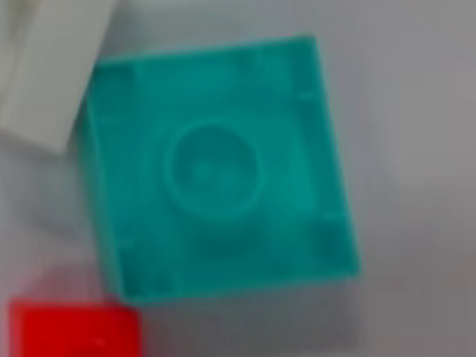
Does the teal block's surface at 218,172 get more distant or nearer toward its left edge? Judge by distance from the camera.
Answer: Nearer.
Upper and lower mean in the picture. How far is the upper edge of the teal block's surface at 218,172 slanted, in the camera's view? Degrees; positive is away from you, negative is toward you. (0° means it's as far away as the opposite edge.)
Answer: 0
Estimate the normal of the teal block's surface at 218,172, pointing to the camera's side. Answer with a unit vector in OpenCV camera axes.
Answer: [0.30, 0.00, -0.95]
